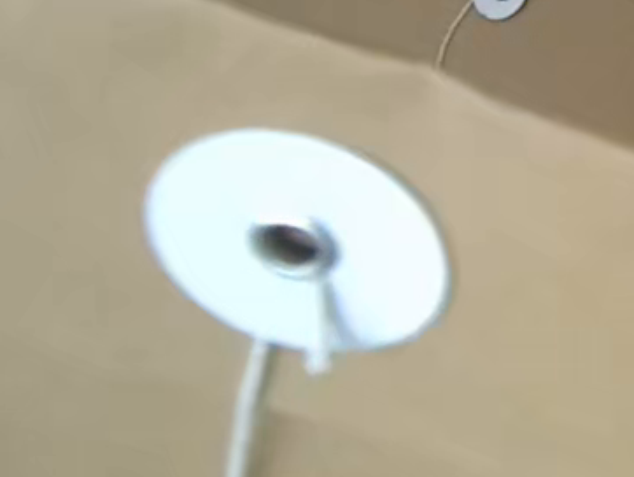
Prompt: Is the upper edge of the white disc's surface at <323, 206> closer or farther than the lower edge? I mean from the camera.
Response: closer

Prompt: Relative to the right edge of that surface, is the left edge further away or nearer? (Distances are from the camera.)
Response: further away

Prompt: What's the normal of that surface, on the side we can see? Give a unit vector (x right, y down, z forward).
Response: [-0.42, 0.67, -0.61]

